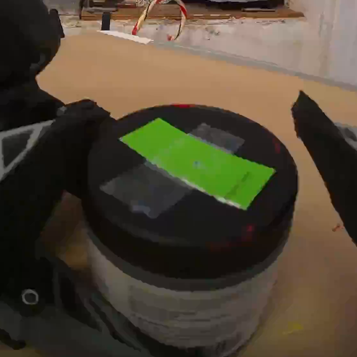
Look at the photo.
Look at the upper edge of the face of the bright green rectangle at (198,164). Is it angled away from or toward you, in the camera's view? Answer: Away from me
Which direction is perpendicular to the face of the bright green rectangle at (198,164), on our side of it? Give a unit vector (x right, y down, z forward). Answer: [0.04, -0.69, -0.72]
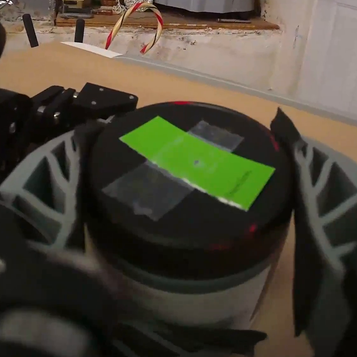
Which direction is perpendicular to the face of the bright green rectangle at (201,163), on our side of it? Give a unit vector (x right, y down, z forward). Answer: [0.00, -0.65, -0.76]
